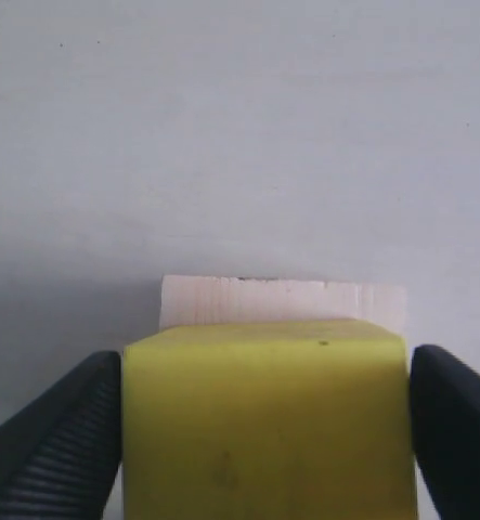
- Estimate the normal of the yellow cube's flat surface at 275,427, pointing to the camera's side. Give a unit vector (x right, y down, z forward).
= x=-0.03, y=-0.07, z=-1.00
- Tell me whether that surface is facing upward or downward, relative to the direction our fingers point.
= Up
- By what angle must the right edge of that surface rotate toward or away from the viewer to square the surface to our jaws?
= Turn it 1 degree away from the viewer
